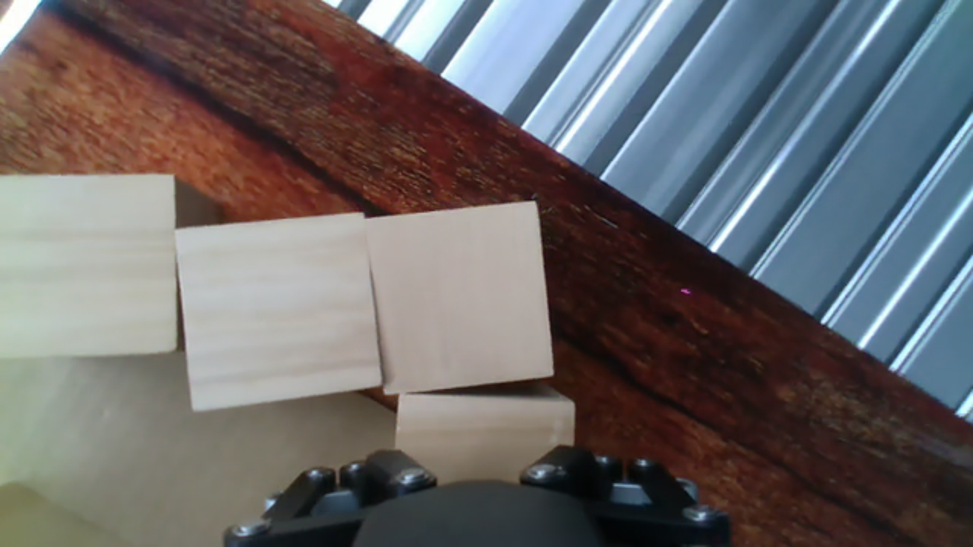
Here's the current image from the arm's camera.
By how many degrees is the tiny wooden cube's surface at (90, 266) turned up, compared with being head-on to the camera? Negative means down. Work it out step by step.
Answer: Normal (right, down, forward): [0.12, -0.04, -0.99]
Result: 3
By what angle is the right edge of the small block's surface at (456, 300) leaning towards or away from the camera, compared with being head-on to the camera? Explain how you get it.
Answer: Normal (right, down, forward): [0.07, 0.04, -1.00]
Result: 2° away from the camera
